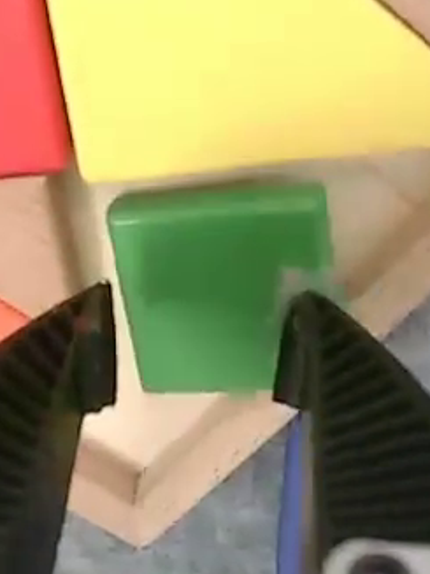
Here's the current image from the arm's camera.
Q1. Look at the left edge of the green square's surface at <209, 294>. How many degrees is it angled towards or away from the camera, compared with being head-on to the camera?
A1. 0°.

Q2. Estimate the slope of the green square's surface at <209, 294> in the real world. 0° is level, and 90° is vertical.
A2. 2°.

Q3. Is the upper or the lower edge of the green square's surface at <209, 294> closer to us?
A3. The upper edge.

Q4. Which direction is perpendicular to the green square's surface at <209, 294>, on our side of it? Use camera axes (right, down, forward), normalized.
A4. [0.01, 0.53, -0.85]

